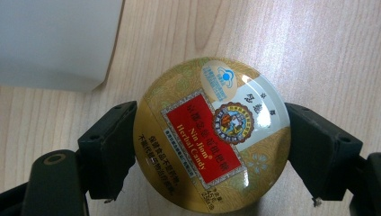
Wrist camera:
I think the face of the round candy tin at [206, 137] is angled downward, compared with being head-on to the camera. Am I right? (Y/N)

Y

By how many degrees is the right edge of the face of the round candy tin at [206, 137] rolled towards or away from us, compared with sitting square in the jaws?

4 degrees towards

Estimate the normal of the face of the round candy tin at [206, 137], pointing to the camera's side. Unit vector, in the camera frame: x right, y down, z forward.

x=-0.07, y=0.10, z=-0.99

